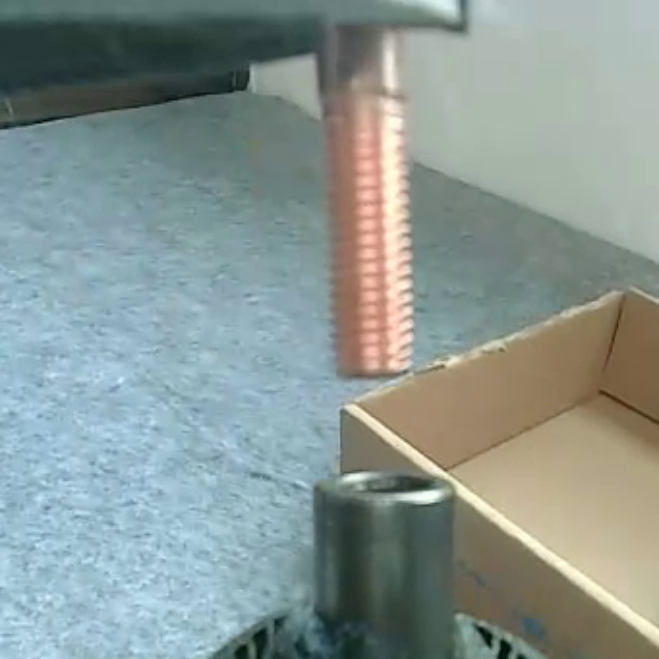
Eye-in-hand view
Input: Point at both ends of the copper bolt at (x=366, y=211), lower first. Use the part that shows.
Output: (x=372, y=376) and (x=360, y=25)
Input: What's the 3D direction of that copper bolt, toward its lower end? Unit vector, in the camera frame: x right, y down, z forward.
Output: [0.02, 0.98, -0.21]
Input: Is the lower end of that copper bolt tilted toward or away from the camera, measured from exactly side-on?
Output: Toward
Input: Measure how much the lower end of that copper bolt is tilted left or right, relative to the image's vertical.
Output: Right by 2 degrees
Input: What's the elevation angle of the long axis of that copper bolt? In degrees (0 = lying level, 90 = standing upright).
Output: 49 degrees
